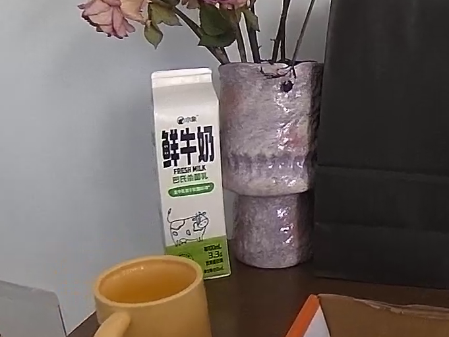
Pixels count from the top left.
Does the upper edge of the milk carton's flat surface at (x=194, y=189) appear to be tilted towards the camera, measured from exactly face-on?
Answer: Yes.
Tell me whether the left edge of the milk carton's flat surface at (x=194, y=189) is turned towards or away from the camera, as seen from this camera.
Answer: Towards.
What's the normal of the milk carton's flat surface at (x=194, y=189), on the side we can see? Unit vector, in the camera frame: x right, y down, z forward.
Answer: [0.22, 0.17, -0.96]
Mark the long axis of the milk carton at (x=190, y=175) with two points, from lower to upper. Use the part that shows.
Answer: (x=199, y=281) and (x=189, y=68)
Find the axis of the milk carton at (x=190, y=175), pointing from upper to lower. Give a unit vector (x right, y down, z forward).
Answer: [0.05, 0.99, 0.16]
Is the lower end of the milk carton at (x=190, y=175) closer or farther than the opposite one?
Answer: Farther.
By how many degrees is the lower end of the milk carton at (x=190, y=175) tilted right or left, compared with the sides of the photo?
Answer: 3 degrees right.
